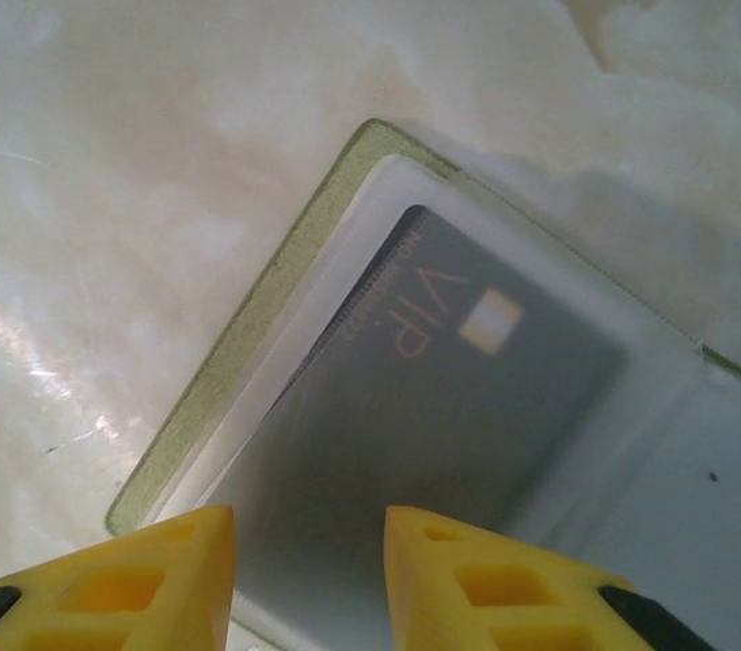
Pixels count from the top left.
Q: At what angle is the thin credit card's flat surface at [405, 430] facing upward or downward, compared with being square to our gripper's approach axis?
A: Up by 20 degrees
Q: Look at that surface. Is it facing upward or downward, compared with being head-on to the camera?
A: Down
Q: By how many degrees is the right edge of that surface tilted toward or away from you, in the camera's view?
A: Away by 8 degrees
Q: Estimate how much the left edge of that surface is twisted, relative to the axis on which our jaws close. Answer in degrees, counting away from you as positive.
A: 2
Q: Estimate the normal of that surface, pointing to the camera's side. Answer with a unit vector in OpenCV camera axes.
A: x=0.08, y=0.09, z=-0.99
